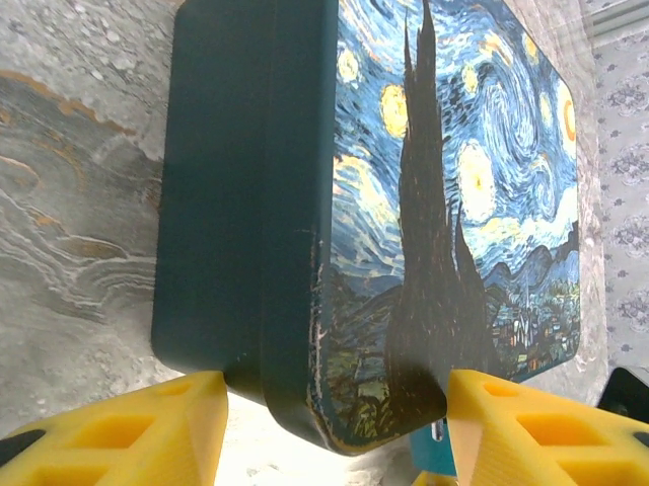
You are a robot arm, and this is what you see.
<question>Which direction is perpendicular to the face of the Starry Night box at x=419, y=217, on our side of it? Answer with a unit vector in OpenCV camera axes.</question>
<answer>[0.70, -0.02, -0.71]</answer>
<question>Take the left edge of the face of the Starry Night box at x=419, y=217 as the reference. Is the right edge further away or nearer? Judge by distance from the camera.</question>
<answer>further away</answer>
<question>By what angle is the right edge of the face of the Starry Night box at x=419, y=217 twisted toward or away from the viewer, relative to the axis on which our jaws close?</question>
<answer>46° away from the viewer</answer>
